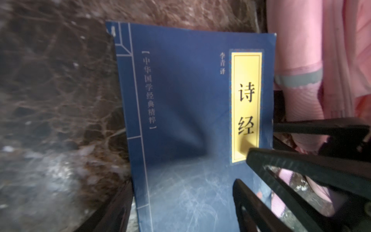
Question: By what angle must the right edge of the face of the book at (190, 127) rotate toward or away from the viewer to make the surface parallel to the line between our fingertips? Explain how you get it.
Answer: Normal (right, down, forward): [0.36, 0.15, -0.92]
Line between the fingertips: [1.00, 0.00, 0.04]
Result: Turn it 19 deg toward the viewer.

